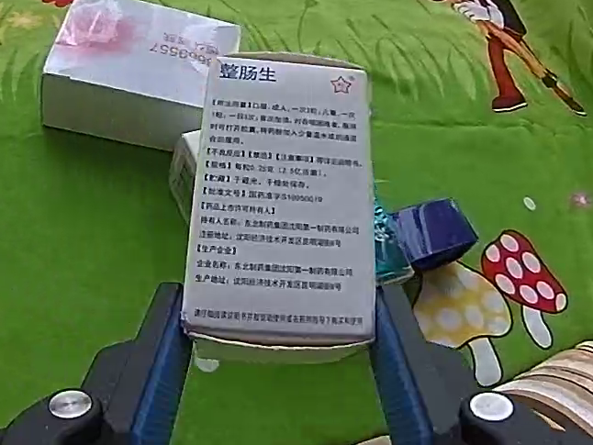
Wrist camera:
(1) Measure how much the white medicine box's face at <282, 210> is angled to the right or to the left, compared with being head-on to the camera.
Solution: 7 deg to the right
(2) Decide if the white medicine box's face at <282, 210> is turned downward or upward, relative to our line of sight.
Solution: Upward
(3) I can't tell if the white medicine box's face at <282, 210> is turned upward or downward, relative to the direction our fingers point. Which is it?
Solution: Upward
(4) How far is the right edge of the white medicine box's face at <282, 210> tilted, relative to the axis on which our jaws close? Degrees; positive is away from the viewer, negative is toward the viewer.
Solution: 5
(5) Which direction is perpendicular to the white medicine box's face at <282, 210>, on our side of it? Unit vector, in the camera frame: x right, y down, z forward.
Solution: x=0.13, y=-0.36, z=-0.92
